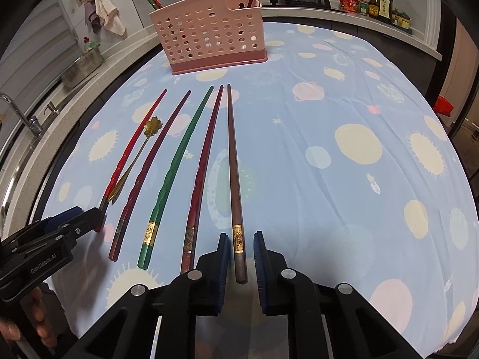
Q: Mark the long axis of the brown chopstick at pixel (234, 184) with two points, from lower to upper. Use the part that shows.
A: (242, 284) and (228, 84)
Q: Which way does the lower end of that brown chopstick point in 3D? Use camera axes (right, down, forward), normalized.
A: (0.07, 0.83, -0.55)
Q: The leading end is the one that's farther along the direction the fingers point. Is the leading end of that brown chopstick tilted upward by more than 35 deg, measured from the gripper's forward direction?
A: Yep
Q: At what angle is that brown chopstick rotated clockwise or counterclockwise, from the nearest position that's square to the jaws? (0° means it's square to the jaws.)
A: 6 deg CCW
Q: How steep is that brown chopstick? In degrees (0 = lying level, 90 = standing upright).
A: 1 deg
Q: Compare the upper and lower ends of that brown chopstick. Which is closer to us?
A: Lower
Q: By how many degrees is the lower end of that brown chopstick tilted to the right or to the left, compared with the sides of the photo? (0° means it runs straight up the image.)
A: 4 deg right
